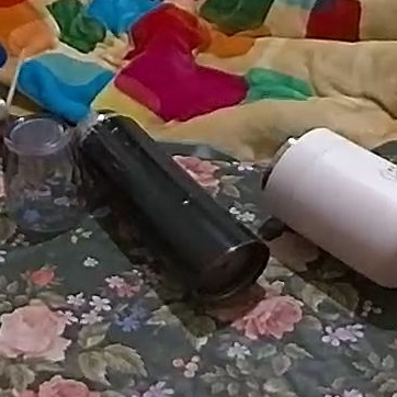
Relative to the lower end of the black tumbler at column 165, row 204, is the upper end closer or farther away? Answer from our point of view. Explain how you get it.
Ends: upper column 89, row 115; lower column 244, row 288
Axis, lower to upper (right, down, forward): x=-0.55, y=-0.61, z=0.57
Result: Farther away
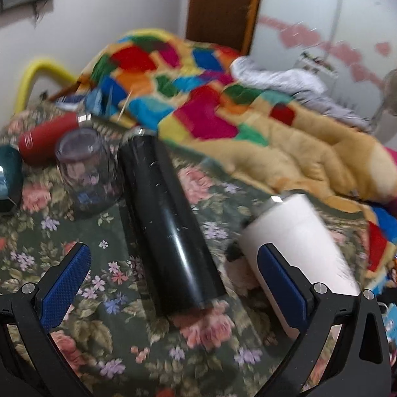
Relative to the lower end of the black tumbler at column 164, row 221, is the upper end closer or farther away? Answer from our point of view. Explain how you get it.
Ends: upper column 135, row 127; lower column 195, row 312
Axis, lower to upper (right, down, forward): x=-0.36, y=-0.82, z=0.44
Result: Farther away
